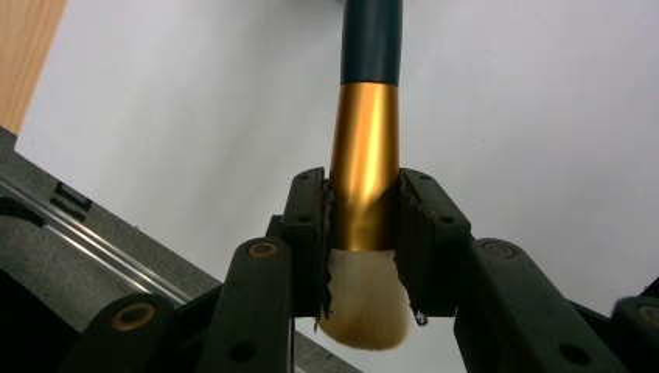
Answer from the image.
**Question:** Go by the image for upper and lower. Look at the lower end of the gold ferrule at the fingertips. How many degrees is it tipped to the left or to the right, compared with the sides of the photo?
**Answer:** To the left by 1 deg

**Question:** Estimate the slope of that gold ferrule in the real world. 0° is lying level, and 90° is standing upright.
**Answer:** 16 deg

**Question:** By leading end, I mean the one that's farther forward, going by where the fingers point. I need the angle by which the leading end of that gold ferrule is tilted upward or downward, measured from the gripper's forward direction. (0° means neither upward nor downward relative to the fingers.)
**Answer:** Upward by 70 deg

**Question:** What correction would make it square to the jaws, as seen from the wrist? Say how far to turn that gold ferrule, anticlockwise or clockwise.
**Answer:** Turn it anticlockwise by 2 deg

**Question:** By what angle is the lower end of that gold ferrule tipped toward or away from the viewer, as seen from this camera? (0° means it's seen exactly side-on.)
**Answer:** Toward the viewer by 6 deg

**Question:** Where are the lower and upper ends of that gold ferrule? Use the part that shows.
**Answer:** [363, 251] and [367, 83]

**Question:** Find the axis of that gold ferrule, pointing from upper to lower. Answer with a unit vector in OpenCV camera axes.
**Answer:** [-0.03, 1.00, -0.04]

